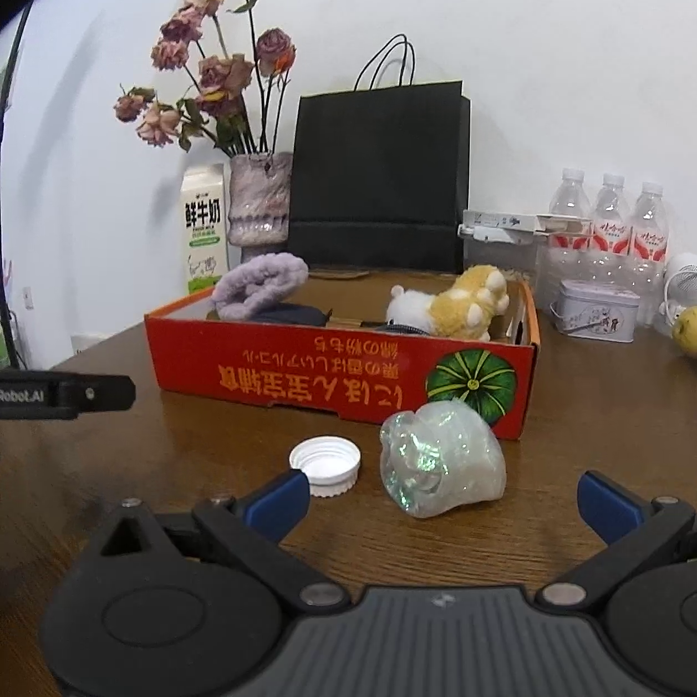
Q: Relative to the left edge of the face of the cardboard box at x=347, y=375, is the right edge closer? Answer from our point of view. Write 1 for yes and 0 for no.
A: 1
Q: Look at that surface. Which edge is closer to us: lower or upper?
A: Upper
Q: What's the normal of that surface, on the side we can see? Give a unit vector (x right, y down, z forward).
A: [-0.35, 0.38, -0.86]
